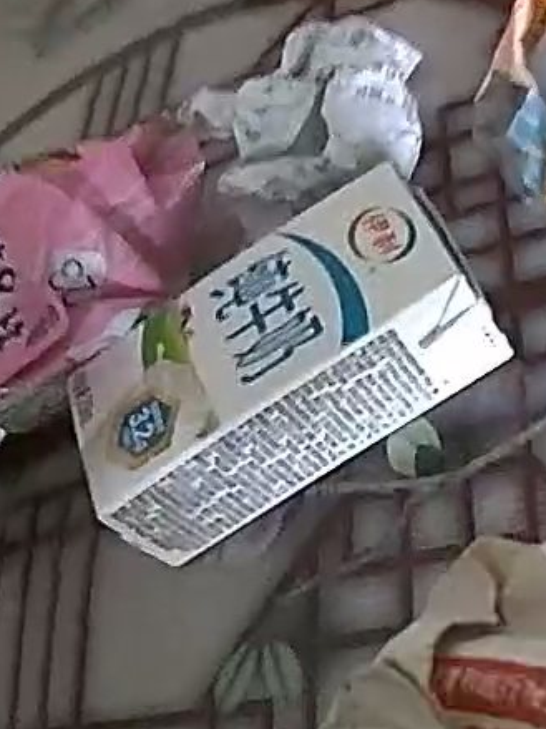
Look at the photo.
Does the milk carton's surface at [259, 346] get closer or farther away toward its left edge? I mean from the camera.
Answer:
Farther away.
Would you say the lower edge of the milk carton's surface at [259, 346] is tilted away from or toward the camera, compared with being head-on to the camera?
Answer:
Toward the camera.
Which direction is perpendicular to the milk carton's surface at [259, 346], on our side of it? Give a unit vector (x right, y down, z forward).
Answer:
x=-0.50, y=-0.49, z=-0.71
